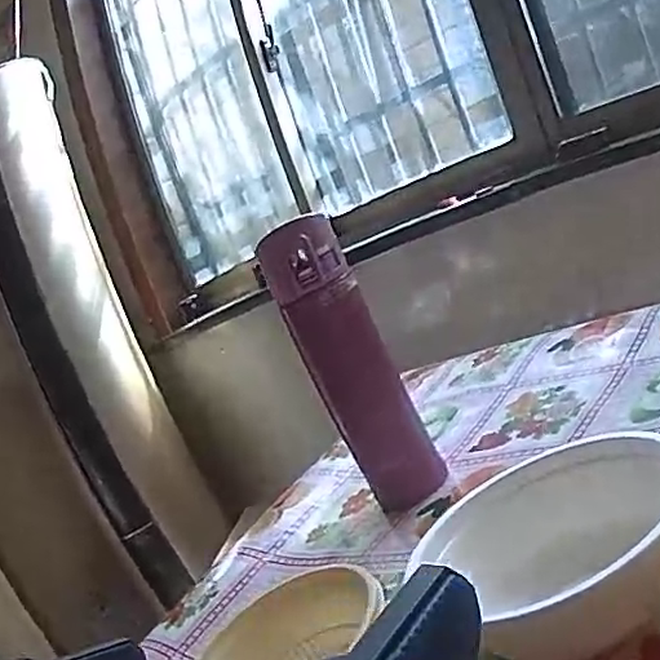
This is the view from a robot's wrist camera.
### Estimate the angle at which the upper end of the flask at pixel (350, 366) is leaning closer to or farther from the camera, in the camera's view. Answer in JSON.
{"direction": "closer", "degrees": 11}

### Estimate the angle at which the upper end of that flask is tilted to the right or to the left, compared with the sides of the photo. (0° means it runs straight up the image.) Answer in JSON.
{"direction": "left", "degrees": 28}

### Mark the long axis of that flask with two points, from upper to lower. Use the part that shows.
(280, 224) and (429, 503)

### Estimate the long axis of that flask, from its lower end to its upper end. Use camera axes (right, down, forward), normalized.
(-0.48, -0.87, -0.14)

